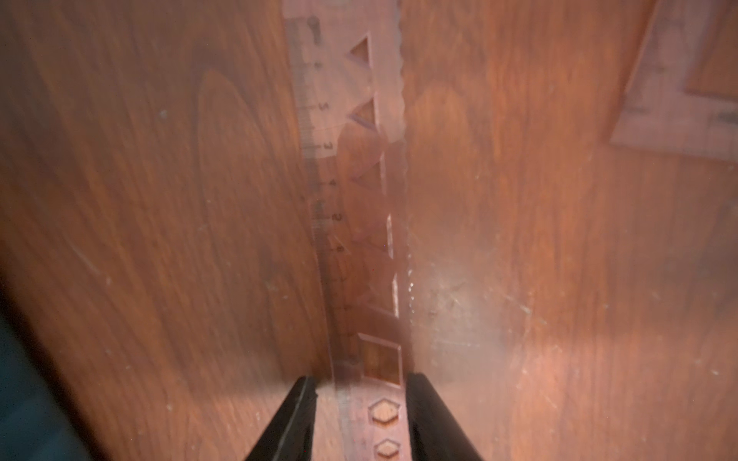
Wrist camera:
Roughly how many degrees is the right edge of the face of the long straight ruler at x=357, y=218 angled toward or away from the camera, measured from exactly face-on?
Toward the camera by 3 degrees
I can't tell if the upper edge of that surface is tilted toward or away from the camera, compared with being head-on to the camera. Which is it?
Toward the camera
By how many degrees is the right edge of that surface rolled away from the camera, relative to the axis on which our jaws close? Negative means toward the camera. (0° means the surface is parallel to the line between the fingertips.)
-1
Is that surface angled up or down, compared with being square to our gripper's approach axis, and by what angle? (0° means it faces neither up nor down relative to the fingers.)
Up by 12 degrees
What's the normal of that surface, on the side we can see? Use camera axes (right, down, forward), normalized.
(0.00, 0.25, -0.97)
